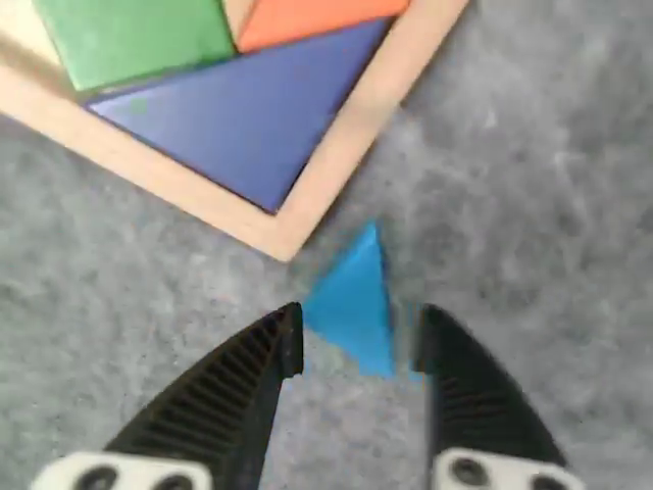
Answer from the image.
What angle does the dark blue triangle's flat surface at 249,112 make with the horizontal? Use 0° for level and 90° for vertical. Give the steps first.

Normal (right, down, forward): x=0.01, y=0.43, z=-0.90
Up: x=-0.03, y=0.41, z=-0.91
Result: 3°

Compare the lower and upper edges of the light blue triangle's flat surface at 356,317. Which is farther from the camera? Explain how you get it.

Normal (right, down, forward): x=-0.04, y=0.42, z=-0.91
Result: lower

